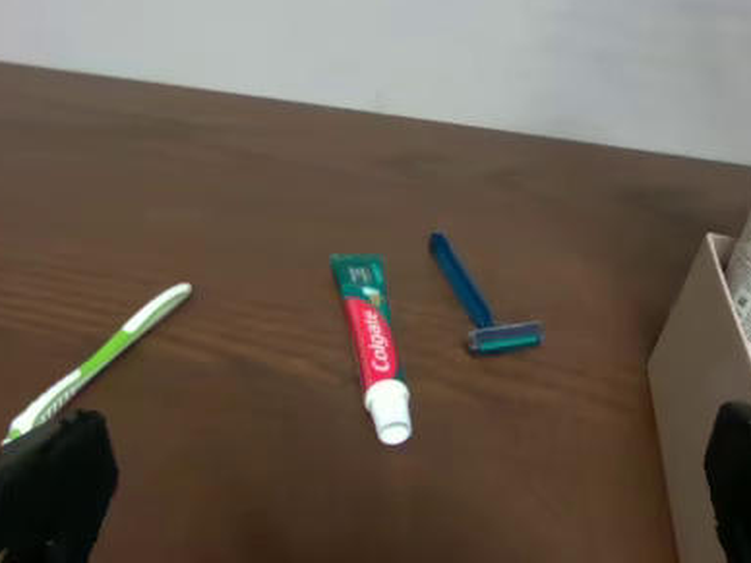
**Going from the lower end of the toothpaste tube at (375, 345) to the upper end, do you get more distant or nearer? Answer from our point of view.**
more distant

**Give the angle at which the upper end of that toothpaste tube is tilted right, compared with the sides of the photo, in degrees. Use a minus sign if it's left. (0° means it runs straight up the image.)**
-12

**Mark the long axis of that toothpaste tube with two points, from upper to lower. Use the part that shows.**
(354, 251) and (397, 444)

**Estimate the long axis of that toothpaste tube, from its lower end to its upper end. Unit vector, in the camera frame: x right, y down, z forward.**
x=-0.16, y=-0.62, z=0.77

